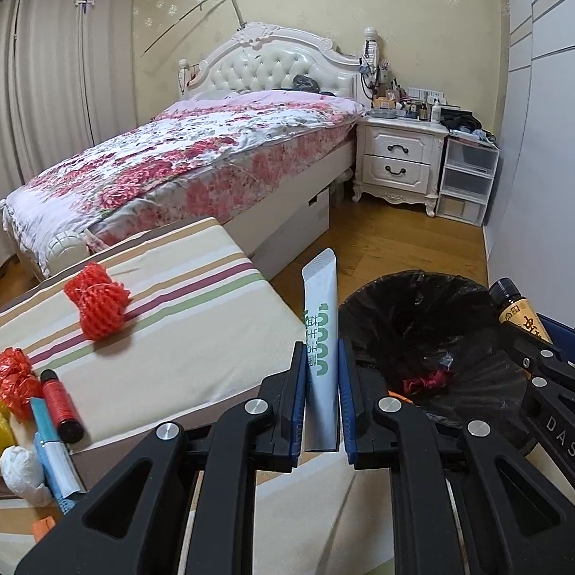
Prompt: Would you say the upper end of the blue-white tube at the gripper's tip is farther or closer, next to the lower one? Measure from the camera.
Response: farther

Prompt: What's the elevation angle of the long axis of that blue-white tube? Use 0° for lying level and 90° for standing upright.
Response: 13 degrees

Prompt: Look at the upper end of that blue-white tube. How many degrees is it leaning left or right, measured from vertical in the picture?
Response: 0 degrees

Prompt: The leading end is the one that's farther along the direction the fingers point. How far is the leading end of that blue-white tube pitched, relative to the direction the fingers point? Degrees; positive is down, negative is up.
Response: -38

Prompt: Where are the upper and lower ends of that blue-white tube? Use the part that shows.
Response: (323, 248) and (322, 451)

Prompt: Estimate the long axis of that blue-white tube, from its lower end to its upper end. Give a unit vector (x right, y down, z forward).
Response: [0.07, -0.82, 0.57]

